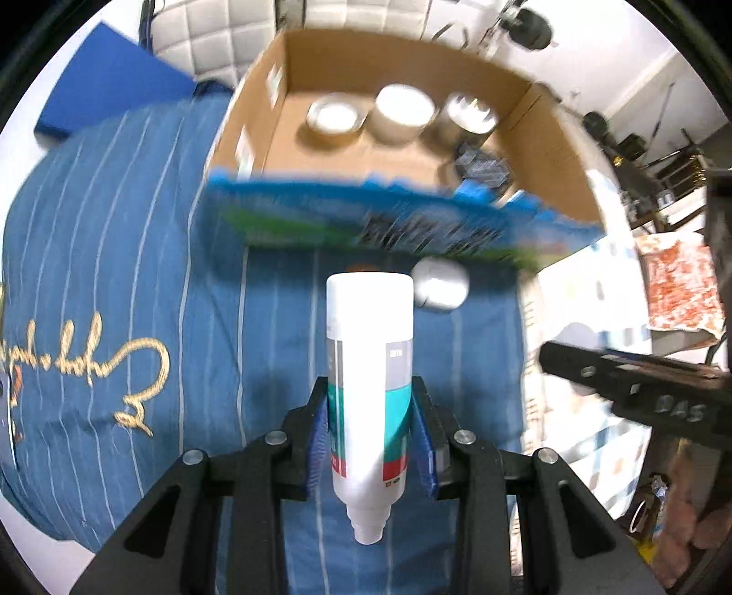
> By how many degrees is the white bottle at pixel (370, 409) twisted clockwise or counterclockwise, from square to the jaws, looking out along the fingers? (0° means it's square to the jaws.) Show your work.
Ends: upper (371, 272); lower (368, 544)
Axis, lower to upper (right, down, forward): (0.01, -1.00, -0.04)
Fingers: (-0.01, -0.22, 0.98)
Result: 0 degrees
